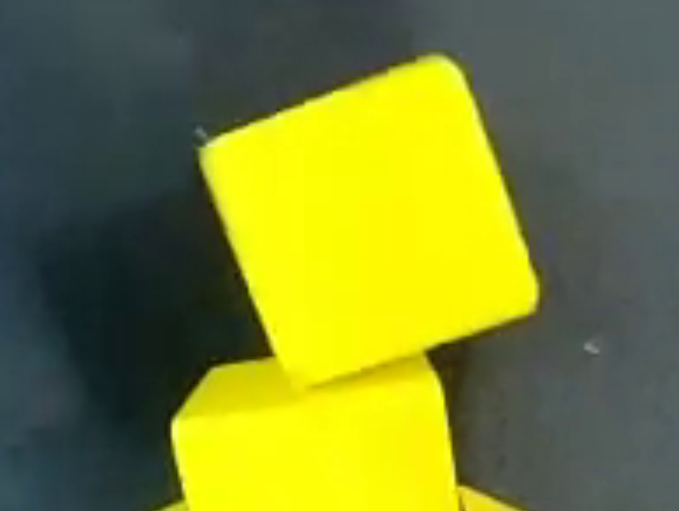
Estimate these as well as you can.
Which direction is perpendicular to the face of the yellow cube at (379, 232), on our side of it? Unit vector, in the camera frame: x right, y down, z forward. (-0.04, 0.21, -0.98)
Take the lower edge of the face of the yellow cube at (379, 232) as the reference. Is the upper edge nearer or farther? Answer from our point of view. Nearer
